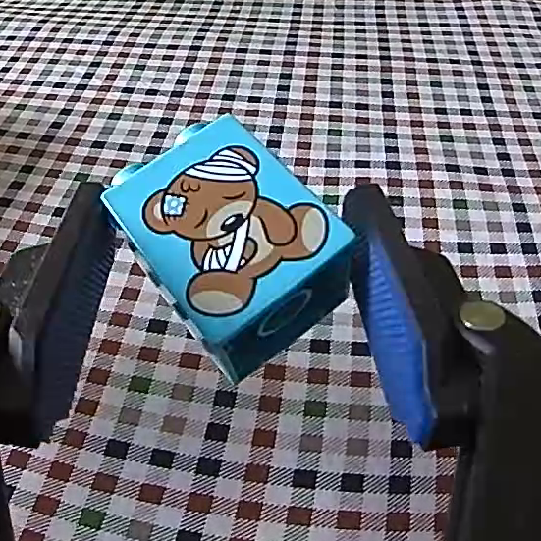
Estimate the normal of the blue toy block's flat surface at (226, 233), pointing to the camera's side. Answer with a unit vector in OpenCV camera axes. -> [-0.06, -0.40, -0.91]
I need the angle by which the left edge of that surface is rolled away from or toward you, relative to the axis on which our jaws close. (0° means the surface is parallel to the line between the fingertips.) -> away from me by 7°
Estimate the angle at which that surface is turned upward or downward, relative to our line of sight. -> upward by 28°
